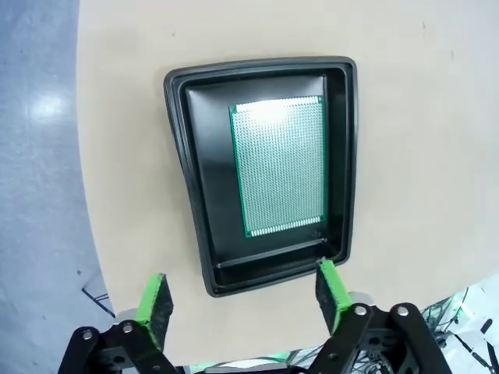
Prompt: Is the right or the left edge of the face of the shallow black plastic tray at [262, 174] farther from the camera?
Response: right

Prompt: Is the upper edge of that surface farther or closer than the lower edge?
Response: closer

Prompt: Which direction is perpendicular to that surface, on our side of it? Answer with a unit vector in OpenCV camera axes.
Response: x=0.24, y=0.36, z=-0.90

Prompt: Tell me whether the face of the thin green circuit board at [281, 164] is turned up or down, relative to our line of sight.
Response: down

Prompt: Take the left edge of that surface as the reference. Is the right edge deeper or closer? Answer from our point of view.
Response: deeper

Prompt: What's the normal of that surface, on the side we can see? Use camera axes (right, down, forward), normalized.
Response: x=0.24, y=0.36, z=-0.90

